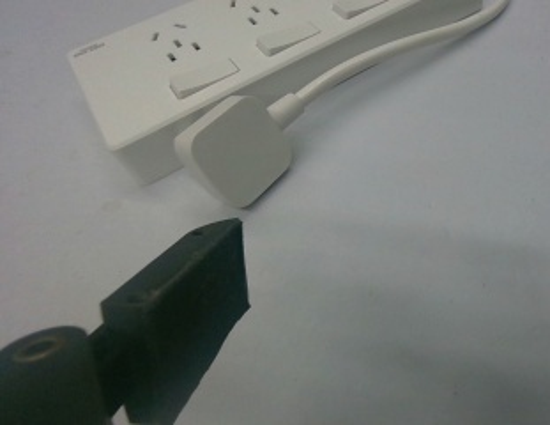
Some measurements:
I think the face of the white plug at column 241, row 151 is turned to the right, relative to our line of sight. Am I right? Yes.
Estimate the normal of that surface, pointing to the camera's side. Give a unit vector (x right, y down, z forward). (0.54, 0.22, -0.81)
